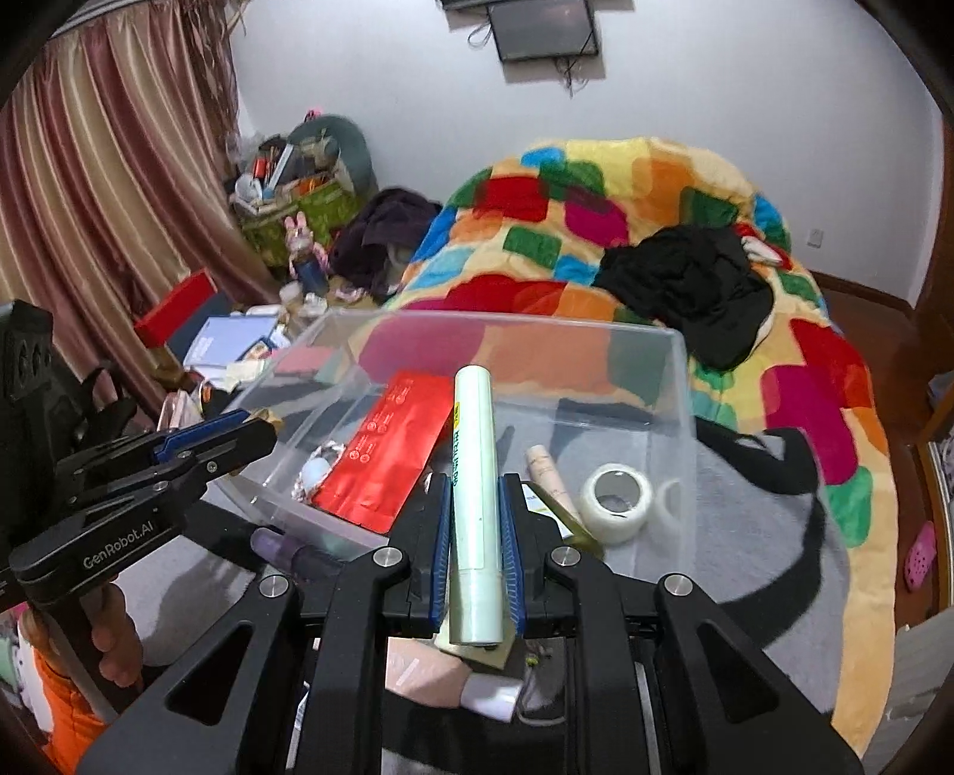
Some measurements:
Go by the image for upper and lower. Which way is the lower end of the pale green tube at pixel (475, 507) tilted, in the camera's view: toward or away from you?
Toward me
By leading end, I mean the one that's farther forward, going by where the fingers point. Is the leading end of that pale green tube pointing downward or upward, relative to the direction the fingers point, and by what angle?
34° upward
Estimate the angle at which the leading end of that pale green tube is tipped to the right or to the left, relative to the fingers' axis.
0°
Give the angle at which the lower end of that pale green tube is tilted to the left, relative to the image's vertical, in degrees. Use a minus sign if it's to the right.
-1
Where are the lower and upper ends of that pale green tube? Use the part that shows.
(477, 647) and (473, 365)
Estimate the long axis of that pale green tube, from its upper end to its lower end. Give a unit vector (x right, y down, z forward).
[0.02, 0.73, -0.68]
